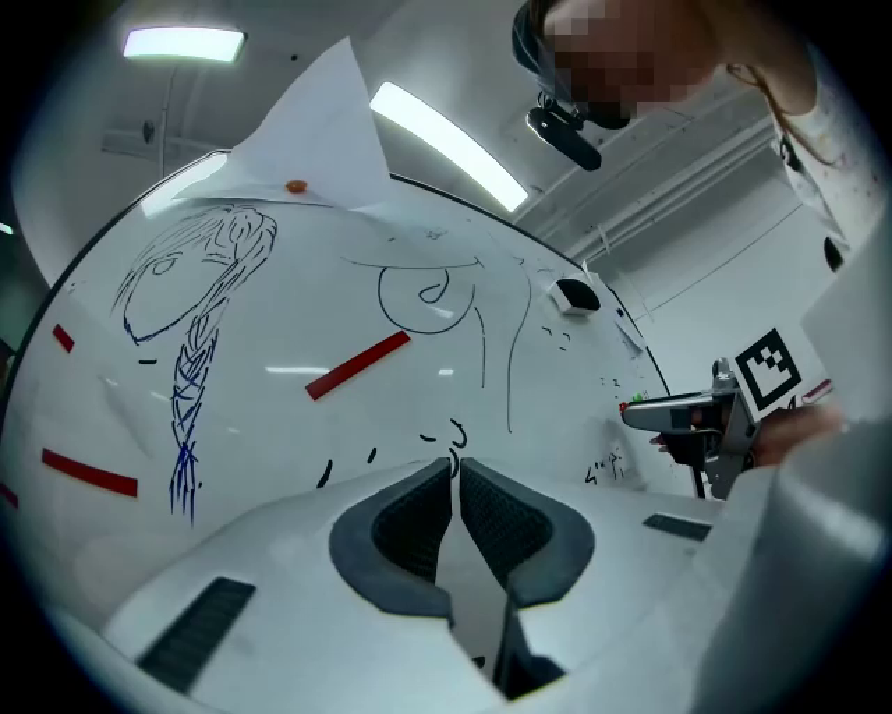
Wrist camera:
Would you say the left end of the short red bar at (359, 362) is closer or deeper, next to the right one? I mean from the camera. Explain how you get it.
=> Ends: left (309, 394); right (407, 334)
Axis, right to left (right, down, forward): [-0.61, 0.48, -0.63]
Result: Closer
